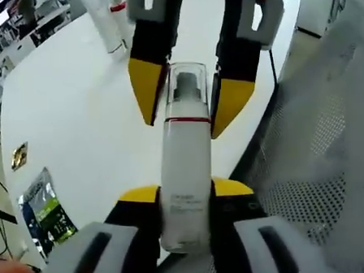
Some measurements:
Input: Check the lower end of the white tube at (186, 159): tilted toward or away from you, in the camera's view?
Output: Toward.
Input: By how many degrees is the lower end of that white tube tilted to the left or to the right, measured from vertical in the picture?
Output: 2° left.
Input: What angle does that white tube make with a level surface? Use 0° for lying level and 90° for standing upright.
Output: 15°.
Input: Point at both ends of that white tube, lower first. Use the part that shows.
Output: (183, 252) and (189, 63)
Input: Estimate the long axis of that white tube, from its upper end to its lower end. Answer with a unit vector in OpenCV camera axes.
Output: [-0.04, 0.97, -0.25]
